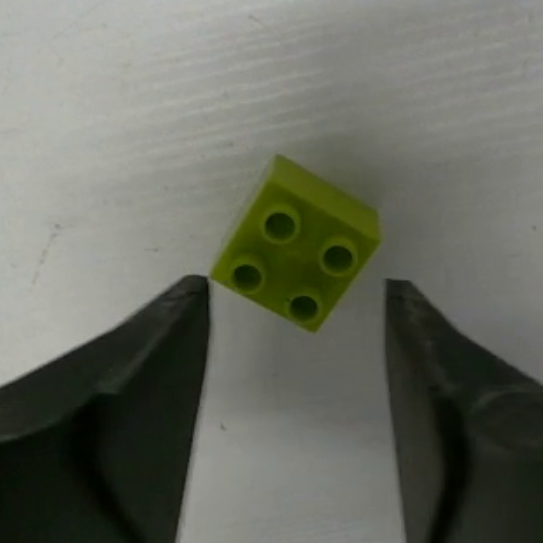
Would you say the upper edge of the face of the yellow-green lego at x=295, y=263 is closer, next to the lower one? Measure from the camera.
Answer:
Yes
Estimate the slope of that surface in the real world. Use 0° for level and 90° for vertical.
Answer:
0 degrees
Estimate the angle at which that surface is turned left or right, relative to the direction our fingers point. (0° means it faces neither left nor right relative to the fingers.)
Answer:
1 degree left
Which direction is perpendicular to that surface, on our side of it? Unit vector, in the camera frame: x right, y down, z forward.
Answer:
x=-0.09, y=0.46, z=-0.88
